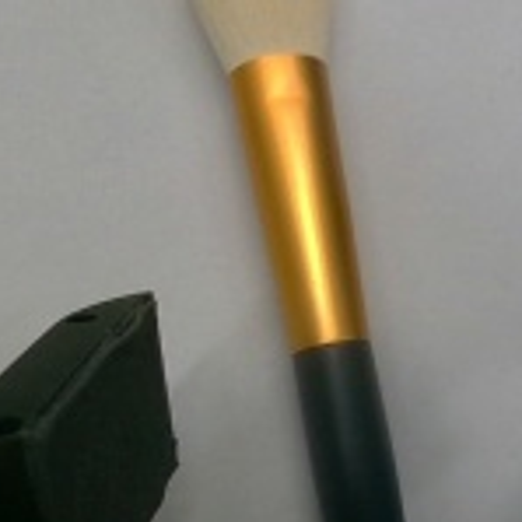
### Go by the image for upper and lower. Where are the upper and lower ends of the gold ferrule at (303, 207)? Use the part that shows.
(273, 55) and (330, 345)

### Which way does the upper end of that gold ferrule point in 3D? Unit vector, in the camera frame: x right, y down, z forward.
(-0.17, -0.95, 0.26)

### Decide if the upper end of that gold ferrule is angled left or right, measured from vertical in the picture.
Left.

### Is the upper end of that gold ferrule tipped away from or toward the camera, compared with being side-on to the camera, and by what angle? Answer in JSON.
{"direction": "away", "degrees": 19}

